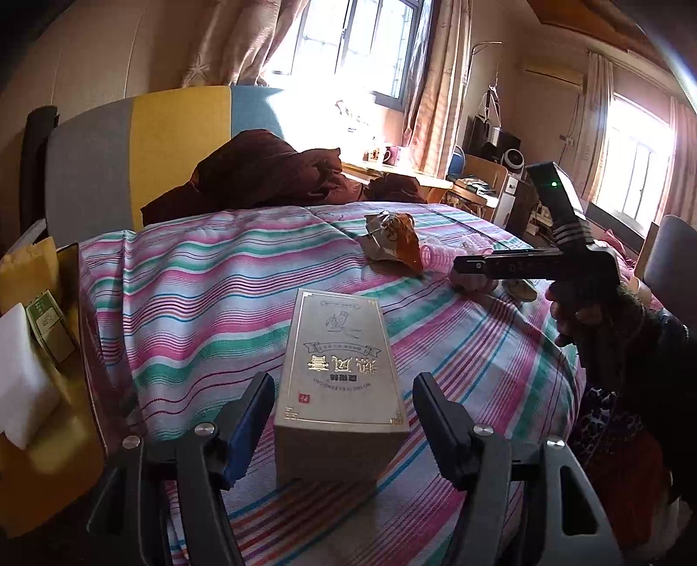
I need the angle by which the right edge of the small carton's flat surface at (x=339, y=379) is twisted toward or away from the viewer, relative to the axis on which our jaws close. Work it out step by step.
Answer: Normal (right, down, forward): x=0.16, y=-0.85, z=-0.50
Line between the fingertips: x=1.00, y=0.01, z=0.03
Result: 8 degrees away from the viewer.
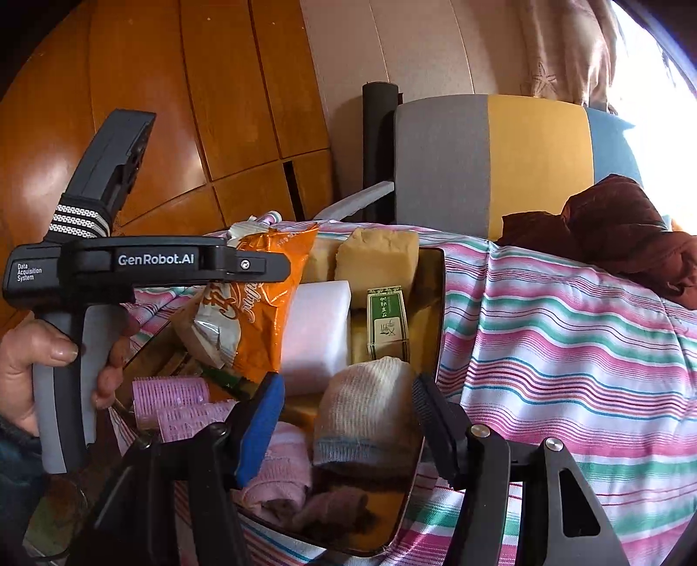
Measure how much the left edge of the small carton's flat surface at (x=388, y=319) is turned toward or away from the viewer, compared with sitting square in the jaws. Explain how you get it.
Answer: Normal (right, down, forward): x=-0.20, y=-0.82, z=-0.53
Line between the fingertips: x=1.00, y=0.00, z=0.01
Result: 12 degrees away from the viewer.
